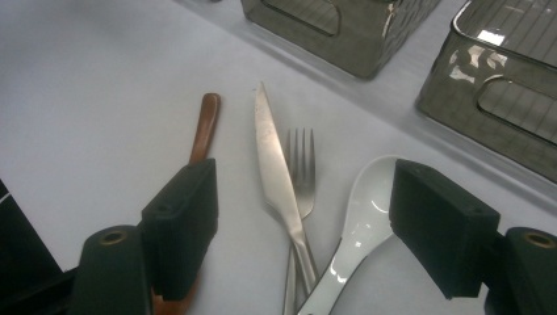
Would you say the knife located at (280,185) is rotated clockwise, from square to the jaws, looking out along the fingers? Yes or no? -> No
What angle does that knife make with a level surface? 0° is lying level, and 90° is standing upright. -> 4 deg
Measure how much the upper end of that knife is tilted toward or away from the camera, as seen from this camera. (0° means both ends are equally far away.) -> Away by 19 deg
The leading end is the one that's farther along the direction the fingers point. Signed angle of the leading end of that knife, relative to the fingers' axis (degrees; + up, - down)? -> 49
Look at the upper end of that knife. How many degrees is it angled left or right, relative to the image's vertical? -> Left by 17 deg
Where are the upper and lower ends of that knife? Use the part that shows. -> (250,86) and (313,292)
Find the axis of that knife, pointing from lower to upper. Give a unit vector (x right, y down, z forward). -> (-0.28, -0.89, 0.37)
